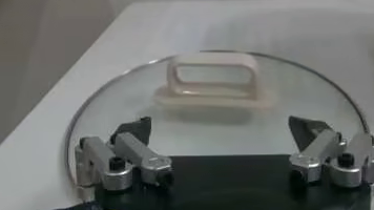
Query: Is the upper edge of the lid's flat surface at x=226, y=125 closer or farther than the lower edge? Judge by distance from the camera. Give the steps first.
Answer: Normal (right, down, forward): x=-0.09, y=-0.81, z=-0.58
Result: Farther
